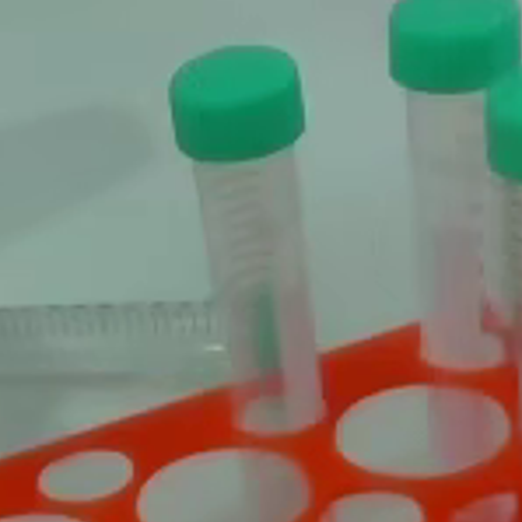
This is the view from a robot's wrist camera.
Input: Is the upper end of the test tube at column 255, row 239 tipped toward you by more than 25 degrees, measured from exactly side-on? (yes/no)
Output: Yes.
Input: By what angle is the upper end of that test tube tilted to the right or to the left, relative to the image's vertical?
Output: Left by 9 degrees.
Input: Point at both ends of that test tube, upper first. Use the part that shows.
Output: column 225, row 47 and column 284, row 430
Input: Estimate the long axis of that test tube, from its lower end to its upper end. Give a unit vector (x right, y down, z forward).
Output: [-0.12, -0.79, -0.60]
